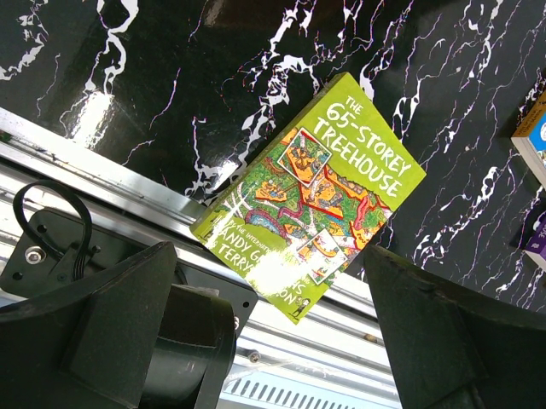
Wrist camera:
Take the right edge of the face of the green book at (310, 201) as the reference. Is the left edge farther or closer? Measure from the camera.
closer
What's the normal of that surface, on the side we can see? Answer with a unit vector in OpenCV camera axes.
(0.29, 0.13, -0.95)
